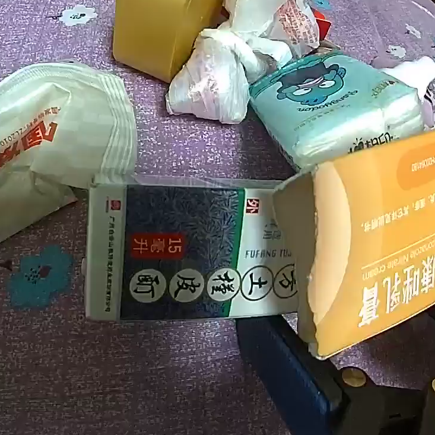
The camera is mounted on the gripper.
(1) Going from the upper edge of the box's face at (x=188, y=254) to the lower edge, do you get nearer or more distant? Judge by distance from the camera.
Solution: More distant.
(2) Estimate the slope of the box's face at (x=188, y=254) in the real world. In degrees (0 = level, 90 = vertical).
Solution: 36 degrees.
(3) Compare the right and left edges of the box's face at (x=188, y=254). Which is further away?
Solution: The right edge.
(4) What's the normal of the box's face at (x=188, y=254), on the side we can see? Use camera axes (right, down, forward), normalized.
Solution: [0.29, 0.12, -0.95]
